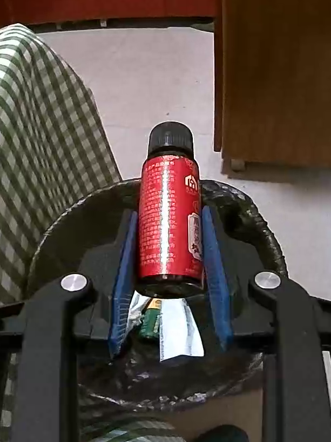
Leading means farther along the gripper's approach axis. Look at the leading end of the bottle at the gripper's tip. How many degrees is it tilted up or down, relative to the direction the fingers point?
up by 31°
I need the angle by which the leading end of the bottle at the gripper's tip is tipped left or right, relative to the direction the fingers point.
right by 1°
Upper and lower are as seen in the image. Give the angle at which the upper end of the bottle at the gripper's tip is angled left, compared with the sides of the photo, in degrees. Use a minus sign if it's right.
-1
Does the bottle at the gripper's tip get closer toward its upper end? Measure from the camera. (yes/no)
no
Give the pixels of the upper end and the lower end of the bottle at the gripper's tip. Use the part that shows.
column 171, row 121 and column 167, row 298
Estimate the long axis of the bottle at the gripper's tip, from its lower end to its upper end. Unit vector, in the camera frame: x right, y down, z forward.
x=0.02, y=-0.86, z=0.50
